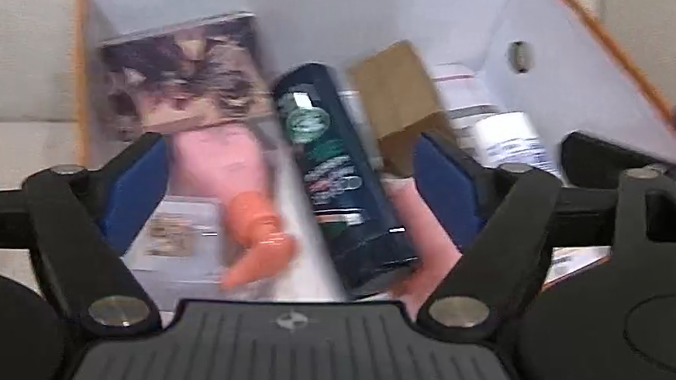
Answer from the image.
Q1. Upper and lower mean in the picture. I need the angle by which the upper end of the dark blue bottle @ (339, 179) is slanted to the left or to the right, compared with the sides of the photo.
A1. To the left by 23 degrees.

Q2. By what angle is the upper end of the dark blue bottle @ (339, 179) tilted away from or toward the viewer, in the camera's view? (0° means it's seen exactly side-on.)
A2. Away from the viewer by 28 degrees.

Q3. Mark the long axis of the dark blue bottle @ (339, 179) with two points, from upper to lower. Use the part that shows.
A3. (292, 69) and (387, 288)

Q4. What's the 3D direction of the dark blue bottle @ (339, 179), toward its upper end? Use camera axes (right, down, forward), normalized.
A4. x=-0.35, y=-0.83, z=0.44

